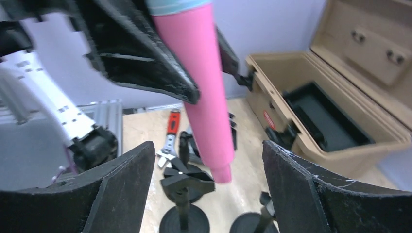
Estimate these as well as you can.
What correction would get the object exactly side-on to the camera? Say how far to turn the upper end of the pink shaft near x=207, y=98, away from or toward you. turn it away from me by 37 degrees
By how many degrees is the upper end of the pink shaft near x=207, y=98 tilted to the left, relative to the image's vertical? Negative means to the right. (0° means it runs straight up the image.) 10
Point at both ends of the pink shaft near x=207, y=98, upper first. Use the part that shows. x=192, y=7 and x=222, y=183
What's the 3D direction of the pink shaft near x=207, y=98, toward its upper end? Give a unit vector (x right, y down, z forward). (-0.15, -0.80, -0.58)
